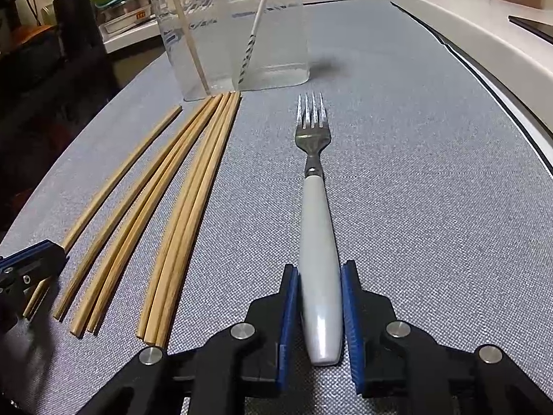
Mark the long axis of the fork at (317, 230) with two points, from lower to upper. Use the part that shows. (324, 365) and (310, 94)
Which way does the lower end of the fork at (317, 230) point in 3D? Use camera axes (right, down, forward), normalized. (-0.06, 0.70, -0.71)
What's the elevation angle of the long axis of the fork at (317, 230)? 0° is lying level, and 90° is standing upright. 2 degrees.
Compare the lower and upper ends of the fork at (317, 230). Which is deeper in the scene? Upper.
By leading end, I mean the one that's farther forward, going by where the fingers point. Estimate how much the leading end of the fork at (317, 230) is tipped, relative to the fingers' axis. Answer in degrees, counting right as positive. -3
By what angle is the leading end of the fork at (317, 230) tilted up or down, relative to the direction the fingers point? Up by 28 degrees.
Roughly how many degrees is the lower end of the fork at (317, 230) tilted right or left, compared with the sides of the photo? Right by 3 degrees.
